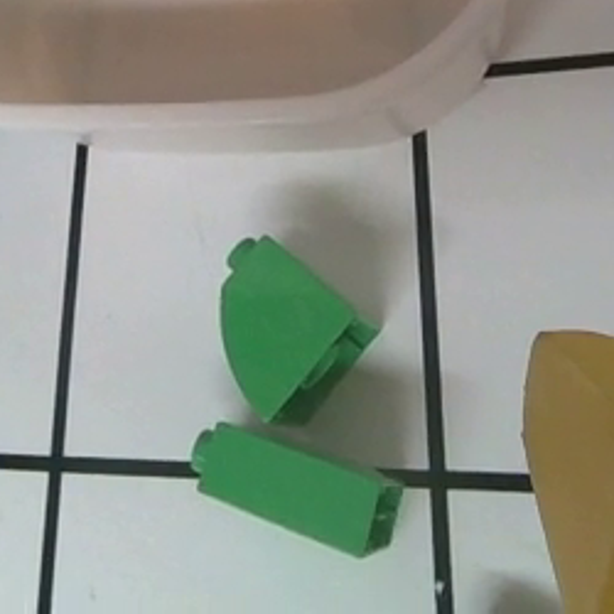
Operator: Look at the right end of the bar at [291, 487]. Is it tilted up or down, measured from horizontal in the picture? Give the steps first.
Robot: Ends: right [393, 529]; left [194, 446]
Result: Down.
